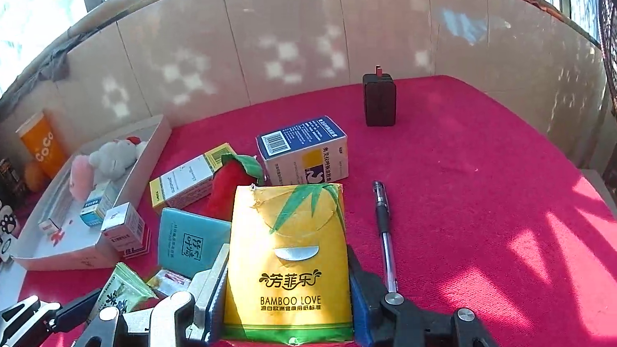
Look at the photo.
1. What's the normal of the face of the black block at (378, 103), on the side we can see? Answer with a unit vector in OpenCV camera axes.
[-0.11, 0.63, -0.77]
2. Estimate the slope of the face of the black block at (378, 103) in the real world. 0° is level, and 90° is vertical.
89 deg
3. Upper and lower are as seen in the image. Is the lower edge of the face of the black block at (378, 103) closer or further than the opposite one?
Further
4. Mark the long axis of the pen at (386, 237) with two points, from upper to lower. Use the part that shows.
(377, 180) and (391, 293)
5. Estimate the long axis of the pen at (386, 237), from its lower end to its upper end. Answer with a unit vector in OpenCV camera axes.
[0.07, -0.66, 0.75]
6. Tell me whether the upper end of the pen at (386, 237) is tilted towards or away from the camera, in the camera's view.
Away
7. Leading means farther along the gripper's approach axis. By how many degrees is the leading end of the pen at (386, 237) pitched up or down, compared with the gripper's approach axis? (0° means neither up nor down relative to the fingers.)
31 deg up
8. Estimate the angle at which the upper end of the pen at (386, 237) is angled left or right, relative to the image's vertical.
7 deg left
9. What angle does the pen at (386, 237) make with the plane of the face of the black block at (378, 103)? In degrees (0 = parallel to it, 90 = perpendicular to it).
87 deg
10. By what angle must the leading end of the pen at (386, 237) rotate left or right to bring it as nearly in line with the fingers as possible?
Turn it 9 deg left
